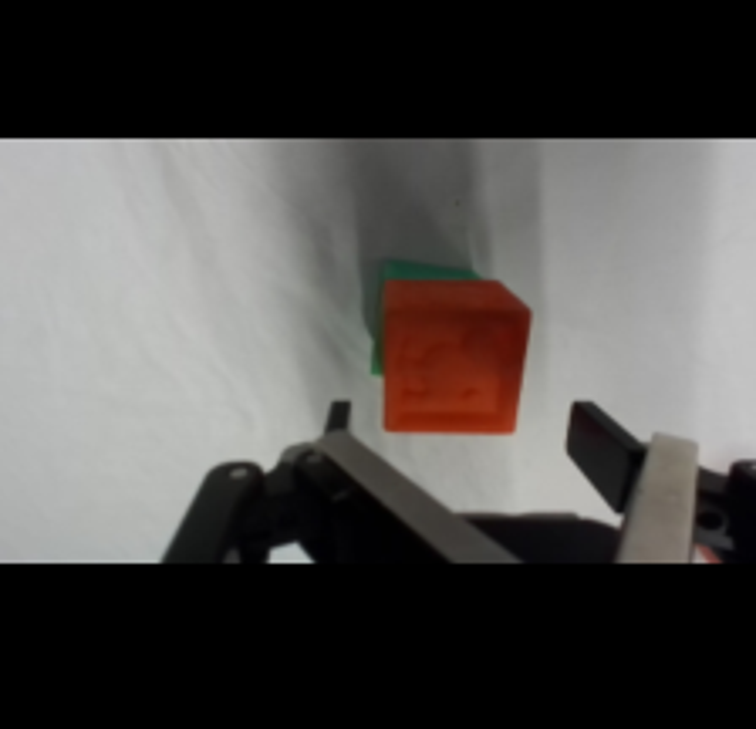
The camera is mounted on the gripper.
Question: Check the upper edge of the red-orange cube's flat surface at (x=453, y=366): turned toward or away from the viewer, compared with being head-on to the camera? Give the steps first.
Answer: Normal (right, down, forward): (-0.02, 0.31, -0.95)
Result: Toward

